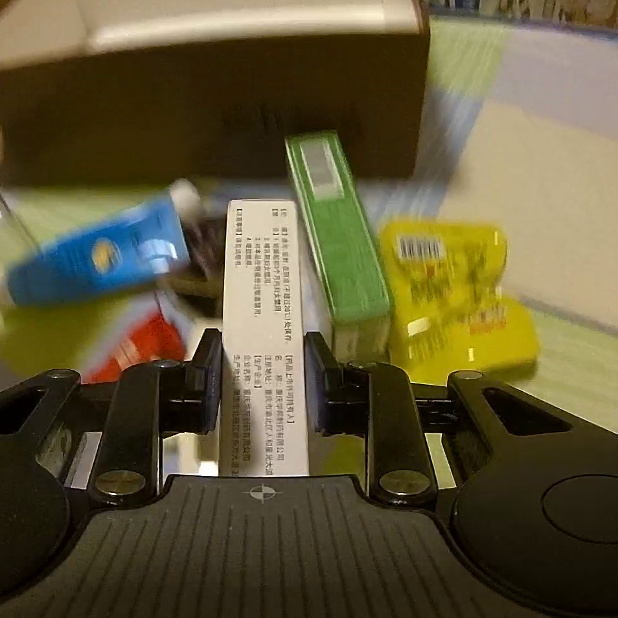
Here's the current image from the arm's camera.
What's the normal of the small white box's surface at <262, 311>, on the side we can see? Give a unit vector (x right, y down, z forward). (0.02, -0.50, -0.87)
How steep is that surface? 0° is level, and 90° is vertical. 4 degrees
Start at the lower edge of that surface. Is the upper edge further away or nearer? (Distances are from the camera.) further away
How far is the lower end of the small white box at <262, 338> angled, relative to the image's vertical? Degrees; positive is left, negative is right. -1
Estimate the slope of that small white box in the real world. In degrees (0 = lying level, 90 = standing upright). 1 degree
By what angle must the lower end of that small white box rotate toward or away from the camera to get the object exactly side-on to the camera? turn it away from the camera by 28 degrees
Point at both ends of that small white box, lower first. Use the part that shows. <266, 476> and <259, 200>
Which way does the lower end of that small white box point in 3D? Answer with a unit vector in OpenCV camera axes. (0.07, 0.87, -0.48)
